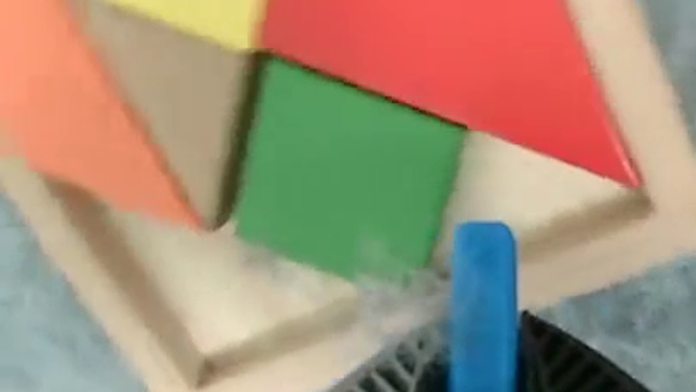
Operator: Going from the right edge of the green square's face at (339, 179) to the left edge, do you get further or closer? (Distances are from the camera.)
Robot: further
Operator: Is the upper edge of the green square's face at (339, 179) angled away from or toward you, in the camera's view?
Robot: toward
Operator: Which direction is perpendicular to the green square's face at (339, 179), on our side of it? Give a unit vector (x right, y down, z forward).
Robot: x=-0.35, y=0.33, z=-0.87
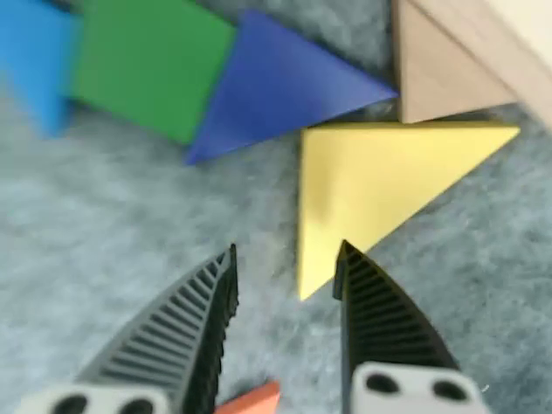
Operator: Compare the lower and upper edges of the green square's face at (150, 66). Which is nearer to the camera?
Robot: upper
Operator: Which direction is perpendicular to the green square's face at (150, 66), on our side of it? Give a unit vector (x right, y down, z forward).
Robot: x=0.08, y=0.48, z=-0.87
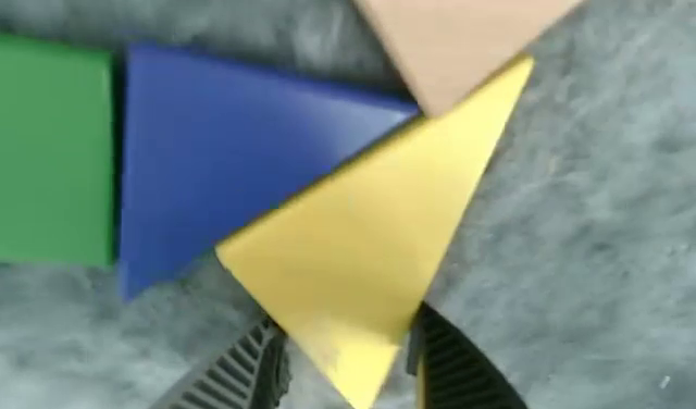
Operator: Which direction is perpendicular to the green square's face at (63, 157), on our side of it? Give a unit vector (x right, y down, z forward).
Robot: x=0.25, y=0.41, z=-0.88
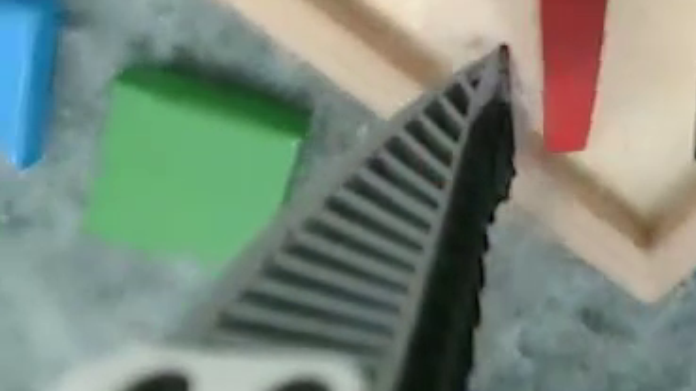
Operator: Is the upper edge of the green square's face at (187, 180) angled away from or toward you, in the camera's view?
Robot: toward
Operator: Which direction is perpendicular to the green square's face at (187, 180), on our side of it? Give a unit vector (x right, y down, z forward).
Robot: x=-0.21, y=0.53, z=-0.82
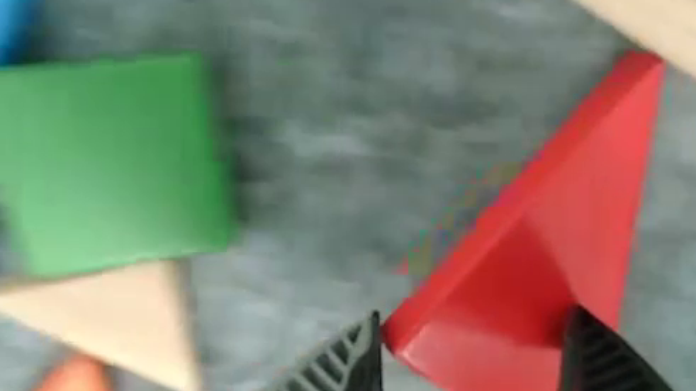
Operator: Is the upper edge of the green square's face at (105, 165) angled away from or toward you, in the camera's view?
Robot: toward
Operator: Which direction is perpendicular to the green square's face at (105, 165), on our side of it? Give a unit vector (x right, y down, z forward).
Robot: x=0.00, y=0.31, z=-0.95
